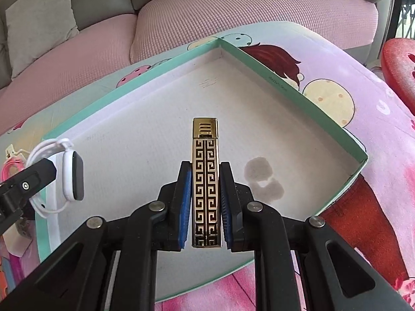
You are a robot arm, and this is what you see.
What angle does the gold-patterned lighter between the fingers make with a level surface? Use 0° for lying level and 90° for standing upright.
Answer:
6°
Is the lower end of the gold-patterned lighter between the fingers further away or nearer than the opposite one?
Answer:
nearer
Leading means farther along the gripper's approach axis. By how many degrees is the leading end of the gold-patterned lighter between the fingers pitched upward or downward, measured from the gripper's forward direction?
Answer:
39° upward
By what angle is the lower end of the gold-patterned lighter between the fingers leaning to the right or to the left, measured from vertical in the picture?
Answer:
1° to the right
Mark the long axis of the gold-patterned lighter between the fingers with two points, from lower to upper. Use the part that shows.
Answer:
(x=207, y=247) and (x=205, y=117)
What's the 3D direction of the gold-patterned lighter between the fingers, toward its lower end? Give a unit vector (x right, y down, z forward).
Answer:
x=0.02, y=0.91, z=-0.41
